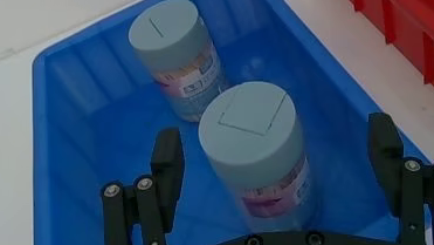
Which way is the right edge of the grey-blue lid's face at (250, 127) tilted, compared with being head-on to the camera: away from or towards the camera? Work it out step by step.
Normal (right, down, forward): x=-0.30, y=-0.56, z=-0.77
Result: Towards.
